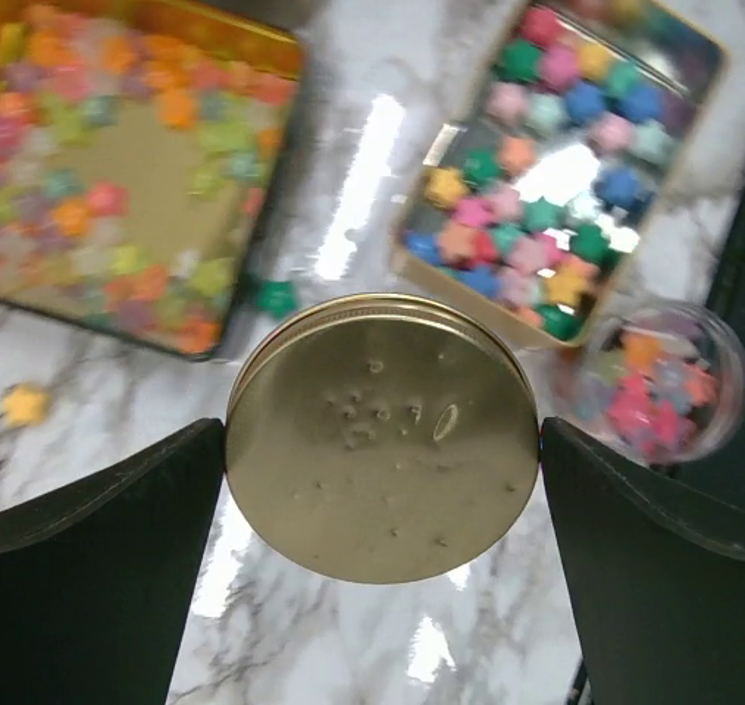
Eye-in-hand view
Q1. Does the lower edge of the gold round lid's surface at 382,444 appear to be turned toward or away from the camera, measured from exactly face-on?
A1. Away from the camera

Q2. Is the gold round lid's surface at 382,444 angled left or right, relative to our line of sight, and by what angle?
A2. 0°

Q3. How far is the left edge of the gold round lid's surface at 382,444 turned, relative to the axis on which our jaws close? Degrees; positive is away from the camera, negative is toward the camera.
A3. -2

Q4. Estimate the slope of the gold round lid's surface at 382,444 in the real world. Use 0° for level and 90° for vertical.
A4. 23°

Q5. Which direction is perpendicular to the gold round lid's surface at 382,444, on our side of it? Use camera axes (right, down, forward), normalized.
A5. (-0.02, 0.32, -0.95)

